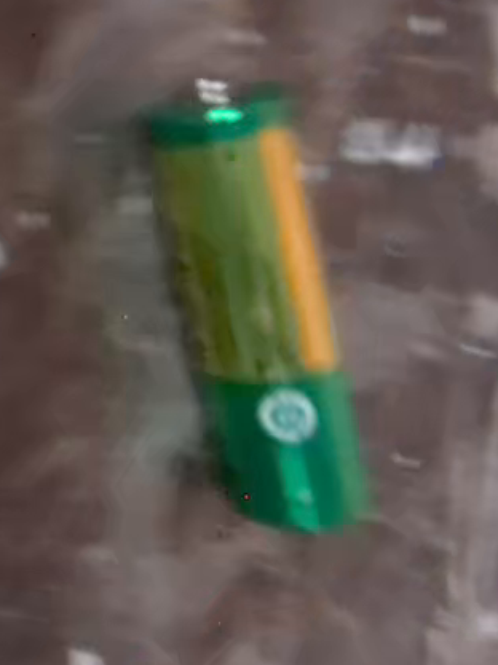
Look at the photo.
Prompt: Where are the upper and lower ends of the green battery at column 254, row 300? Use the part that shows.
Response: column 210, row 82 and column 300, row 531

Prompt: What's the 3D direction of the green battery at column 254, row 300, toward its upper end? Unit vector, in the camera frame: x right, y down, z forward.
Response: (-0.14, -0.93, -0.34)

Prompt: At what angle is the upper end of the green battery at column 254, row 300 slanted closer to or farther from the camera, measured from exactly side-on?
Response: 19 deg closer to the camera

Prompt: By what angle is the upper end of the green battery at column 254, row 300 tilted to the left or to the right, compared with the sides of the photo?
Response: 11 deg to the left

